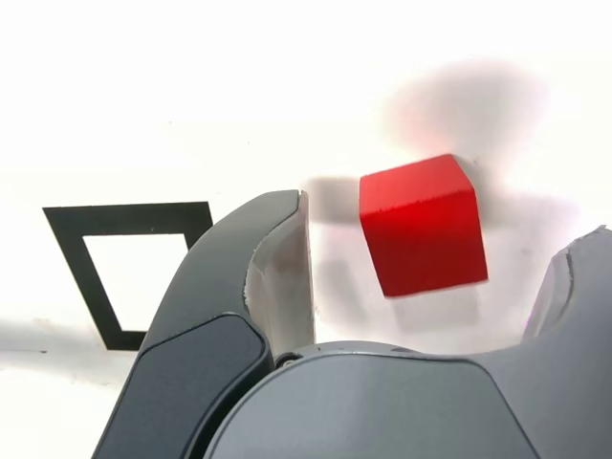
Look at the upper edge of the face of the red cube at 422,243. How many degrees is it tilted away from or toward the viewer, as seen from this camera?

29° toward

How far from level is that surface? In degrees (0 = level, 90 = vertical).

1°

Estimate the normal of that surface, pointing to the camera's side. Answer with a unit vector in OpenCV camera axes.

[-0.12, 0.45, -0.88]

